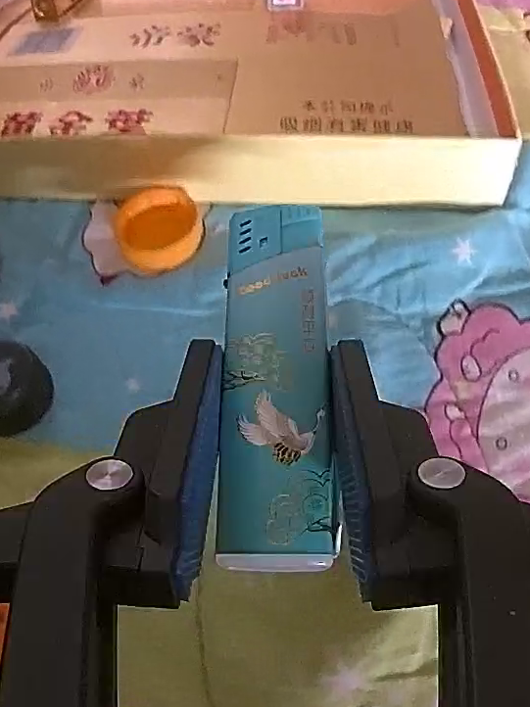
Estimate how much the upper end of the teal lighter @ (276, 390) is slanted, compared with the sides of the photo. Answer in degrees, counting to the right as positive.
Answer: 1
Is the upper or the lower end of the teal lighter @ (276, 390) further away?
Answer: the upper end
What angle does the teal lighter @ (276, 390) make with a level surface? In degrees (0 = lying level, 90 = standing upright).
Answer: 2 degrees
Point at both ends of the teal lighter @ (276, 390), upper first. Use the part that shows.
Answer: (280, 207) and (272, 571)
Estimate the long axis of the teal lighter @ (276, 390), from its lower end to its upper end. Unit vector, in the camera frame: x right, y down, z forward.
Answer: [0.03, -0.85, 0.52]
